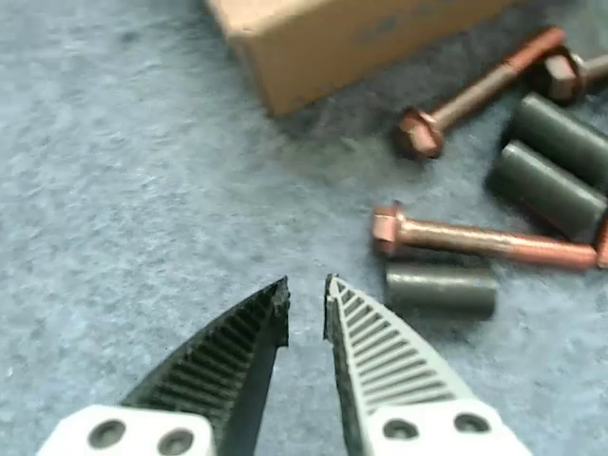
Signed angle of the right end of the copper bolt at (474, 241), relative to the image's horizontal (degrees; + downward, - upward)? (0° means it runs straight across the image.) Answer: 8
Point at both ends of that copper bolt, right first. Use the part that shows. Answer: (597, 259) and (372, 226)
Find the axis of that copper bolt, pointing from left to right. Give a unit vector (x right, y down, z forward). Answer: [0.99, 0.14, 0.01]
